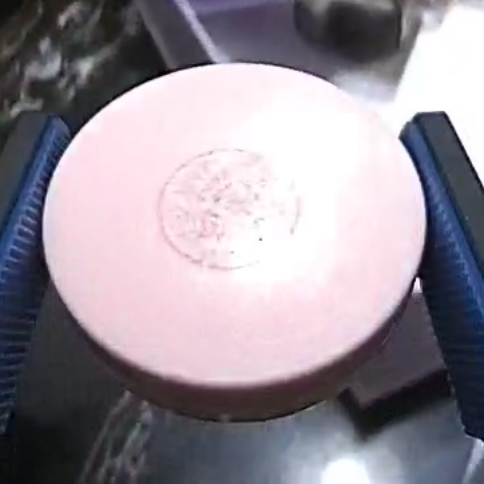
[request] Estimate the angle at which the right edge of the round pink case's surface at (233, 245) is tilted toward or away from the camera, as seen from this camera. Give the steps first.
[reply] Normal (right, down, forward): [-0.05, -0.43, -0.90]
Result: Toward by 3°
